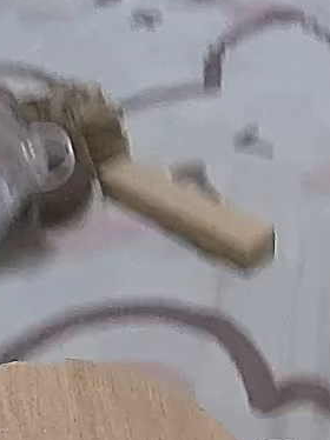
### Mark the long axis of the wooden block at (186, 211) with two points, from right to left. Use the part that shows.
(271, 256) and (100, 167)

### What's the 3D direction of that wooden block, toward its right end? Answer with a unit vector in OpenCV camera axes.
x=0.66, y=0.36, z=-0.67

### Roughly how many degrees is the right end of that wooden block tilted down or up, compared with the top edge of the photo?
27 deg down.

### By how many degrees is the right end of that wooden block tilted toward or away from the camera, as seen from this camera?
41 deg toward.

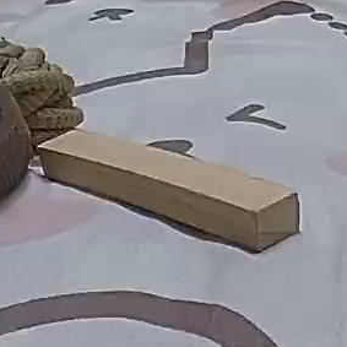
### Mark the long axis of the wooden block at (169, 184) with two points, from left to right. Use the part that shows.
(39, 146) and (297, 231)

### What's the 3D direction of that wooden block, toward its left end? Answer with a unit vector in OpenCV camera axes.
x=-0.69, y=-0.22, z=0.69

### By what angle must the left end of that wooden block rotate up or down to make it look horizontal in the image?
Turn it 18 deg down.

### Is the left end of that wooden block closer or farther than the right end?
Farther.

